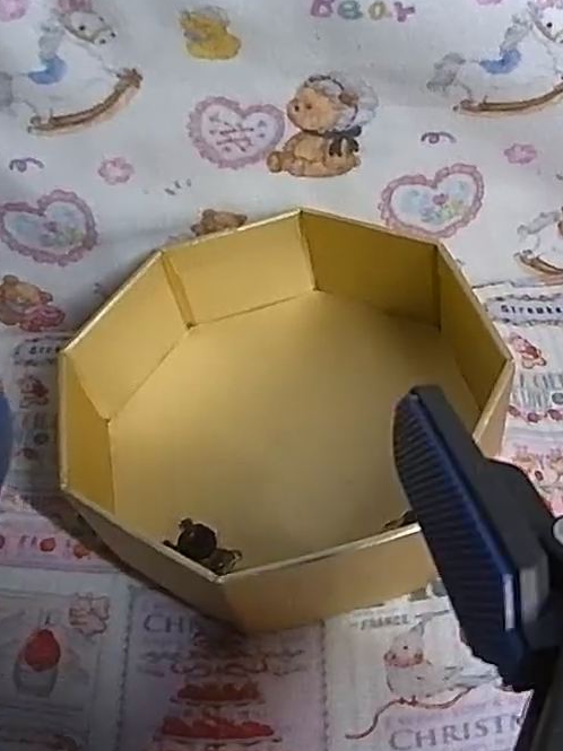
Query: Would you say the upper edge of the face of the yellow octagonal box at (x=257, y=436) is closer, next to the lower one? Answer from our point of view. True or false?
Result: false
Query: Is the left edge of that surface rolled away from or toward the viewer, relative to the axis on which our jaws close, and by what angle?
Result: 13 degrees away
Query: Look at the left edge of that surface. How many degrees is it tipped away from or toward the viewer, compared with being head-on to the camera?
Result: 11 degrees away
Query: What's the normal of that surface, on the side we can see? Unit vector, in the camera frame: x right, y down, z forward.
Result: [-0.14, -0.60, -0.79]
